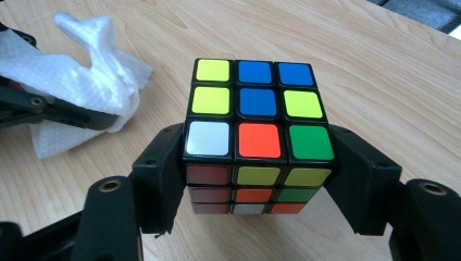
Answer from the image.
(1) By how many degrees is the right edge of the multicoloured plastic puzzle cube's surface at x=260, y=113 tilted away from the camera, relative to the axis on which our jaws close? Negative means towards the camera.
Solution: 3
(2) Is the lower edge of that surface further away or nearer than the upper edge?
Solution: Nearer.
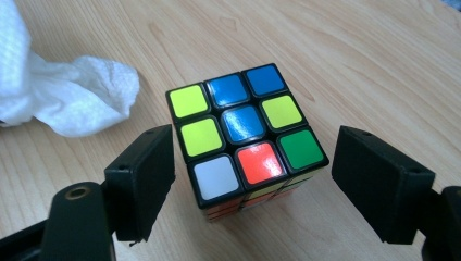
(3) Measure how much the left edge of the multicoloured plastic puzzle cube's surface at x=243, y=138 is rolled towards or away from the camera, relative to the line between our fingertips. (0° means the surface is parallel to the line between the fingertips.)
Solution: 1° towards.
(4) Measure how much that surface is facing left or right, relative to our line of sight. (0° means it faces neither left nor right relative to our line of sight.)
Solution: 4° right.
